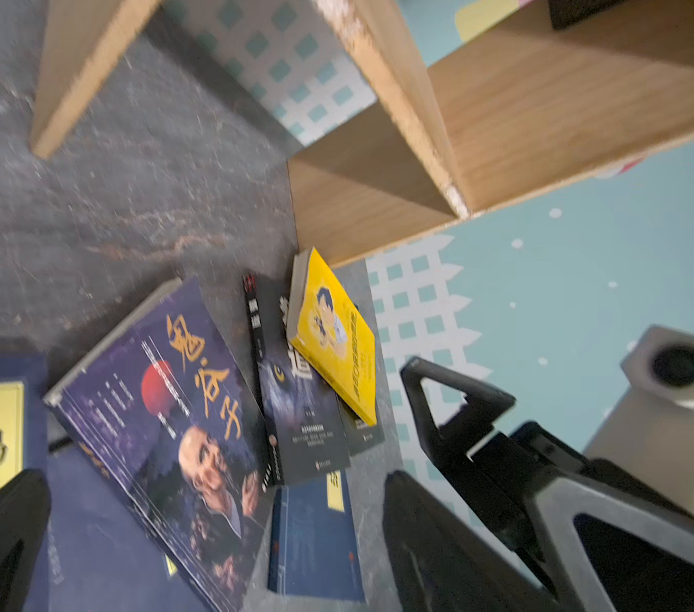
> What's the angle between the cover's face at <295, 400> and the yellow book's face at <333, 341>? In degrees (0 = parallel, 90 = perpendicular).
4°
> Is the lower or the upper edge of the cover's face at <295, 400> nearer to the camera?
lower
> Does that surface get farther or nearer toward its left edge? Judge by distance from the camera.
nearer
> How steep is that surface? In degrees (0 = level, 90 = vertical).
4°
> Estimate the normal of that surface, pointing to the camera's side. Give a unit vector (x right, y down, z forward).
[0.88, -0.31, -0.37]
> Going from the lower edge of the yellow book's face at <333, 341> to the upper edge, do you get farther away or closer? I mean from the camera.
farther away
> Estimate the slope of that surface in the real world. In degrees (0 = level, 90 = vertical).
1°
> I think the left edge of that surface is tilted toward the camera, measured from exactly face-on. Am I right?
yes
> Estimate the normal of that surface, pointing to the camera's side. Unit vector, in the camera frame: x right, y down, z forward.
[0.90, -0.24, -0.36]
